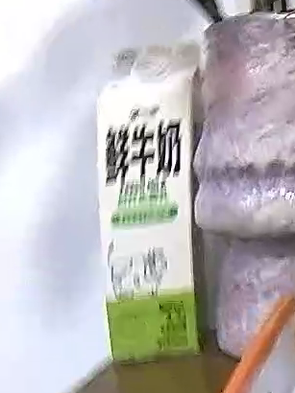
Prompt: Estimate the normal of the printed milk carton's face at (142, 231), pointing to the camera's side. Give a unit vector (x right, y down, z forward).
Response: [-0.23, 0.10, -0.97]

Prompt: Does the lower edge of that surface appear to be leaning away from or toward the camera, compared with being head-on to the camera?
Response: away

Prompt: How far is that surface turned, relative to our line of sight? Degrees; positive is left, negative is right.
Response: 14

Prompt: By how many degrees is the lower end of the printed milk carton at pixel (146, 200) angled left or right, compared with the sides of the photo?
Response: right by 1°

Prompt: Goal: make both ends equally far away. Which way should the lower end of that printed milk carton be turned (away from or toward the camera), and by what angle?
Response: turn it toward the camera by 5°

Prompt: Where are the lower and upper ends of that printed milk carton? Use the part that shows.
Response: (158, 359) and (150, 41)

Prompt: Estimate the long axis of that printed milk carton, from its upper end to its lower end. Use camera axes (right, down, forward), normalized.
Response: [0.08, 0.99, 0.07]

